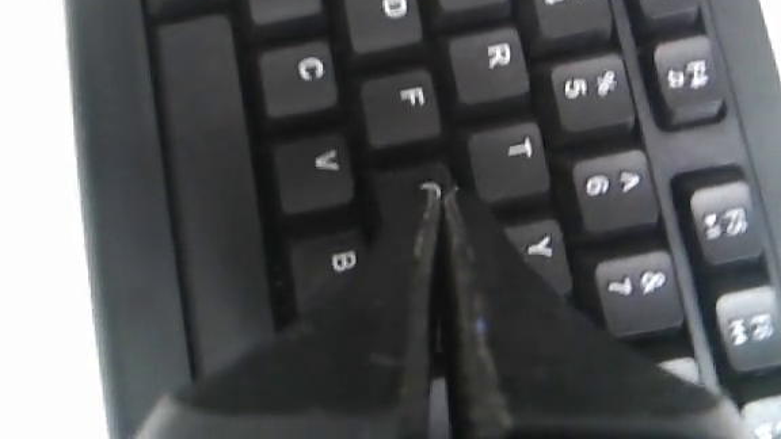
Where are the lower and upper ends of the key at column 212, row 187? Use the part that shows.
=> column 237, row 366 and column 188, row 18
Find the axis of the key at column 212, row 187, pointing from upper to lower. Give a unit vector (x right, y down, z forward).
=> [0.19, 0.98, 0.04]
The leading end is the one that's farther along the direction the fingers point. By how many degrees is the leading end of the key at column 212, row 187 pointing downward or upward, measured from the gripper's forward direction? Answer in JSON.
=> {"direction": "up", "degrees": 61}
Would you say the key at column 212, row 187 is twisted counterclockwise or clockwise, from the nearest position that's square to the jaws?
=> CCW
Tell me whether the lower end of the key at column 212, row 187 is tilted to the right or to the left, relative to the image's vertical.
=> right
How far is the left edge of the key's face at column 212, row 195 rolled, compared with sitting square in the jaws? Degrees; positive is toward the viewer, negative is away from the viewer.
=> -6
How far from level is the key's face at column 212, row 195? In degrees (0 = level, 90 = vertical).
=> 4°
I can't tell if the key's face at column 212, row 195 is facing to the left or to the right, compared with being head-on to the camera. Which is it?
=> left
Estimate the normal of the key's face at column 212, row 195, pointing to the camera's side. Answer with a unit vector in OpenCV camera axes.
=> [-0.15, 0.07, -0.99]
